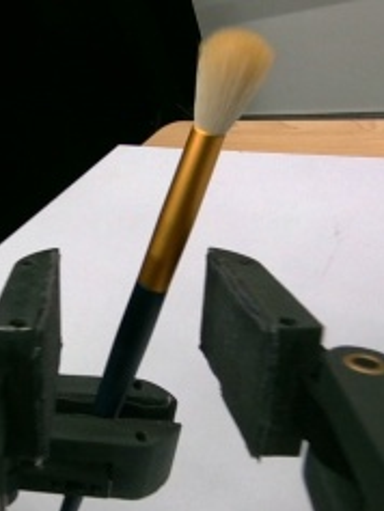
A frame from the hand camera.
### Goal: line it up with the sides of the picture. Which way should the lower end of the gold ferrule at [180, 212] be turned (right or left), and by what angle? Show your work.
Ends: lower [150, 290]; upper [212, 130]
Result: turn it right by 21°

